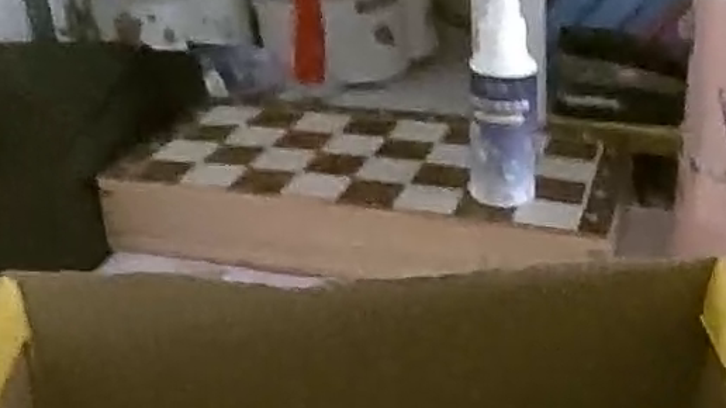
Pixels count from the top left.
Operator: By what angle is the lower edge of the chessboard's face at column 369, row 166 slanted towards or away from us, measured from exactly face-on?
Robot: Towards us by 67 degrees
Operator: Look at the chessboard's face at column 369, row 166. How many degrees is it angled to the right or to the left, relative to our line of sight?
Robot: To the left by 5 degrees
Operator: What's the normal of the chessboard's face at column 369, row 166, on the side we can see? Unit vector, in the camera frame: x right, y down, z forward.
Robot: x=-0.03, y=-0.90, z=-0.43
